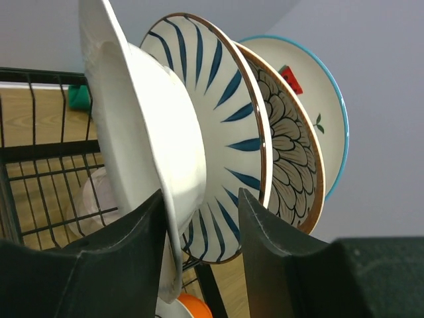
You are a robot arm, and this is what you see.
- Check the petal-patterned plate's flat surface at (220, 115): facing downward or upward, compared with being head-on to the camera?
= Down.
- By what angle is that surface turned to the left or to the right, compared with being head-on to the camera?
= 51 degrees left.
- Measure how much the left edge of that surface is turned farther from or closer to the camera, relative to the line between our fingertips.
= 52 degrees farther.
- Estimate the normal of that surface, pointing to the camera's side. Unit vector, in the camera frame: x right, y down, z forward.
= x=-0.79, y=0.20, z=-0.58
